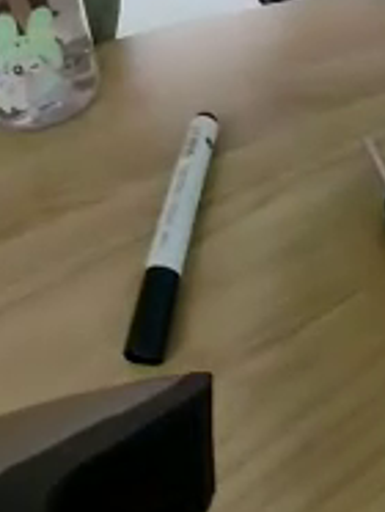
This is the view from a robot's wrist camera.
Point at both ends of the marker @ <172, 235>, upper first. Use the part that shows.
<208, 113> and <141, 363>
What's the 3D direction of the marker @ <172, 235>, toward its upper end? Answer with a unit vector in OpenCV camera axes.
[0.18, -0.85, 0.50]
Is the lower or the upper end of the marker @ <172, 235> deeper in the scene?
upper
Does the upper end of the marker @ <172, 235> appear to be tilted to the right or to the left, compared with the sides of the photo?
right
